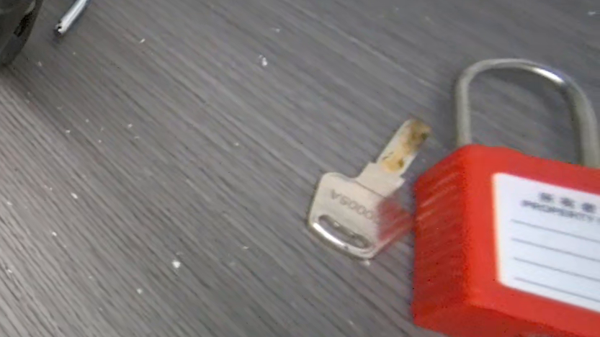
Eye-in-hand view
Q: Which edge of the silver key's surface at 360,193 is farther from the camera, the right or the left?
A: Right.
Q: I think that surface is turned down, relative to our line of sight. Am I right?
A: No.
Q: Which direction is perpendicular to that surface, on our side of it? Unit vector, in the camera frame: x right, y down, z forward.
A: (0.41, -0.52, -0.75)
